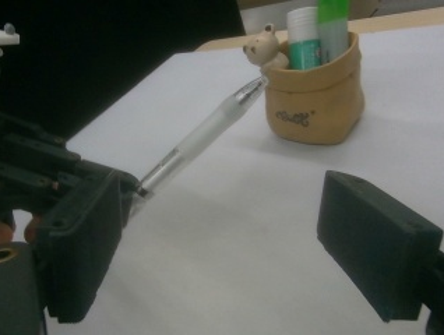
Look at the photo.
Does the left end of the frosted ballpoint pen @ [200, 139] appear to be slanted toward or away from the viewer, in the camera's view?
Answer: away
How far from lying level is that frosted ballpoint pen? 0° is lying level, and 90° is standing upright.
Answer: 22 degrees
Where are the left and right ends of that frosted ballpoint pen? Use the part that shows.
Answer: [136, 196] and [266, 79]
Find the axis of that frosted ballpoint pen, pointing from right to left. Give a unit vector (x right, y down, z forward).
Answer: x=-0.73, y=0.60, z=0.32
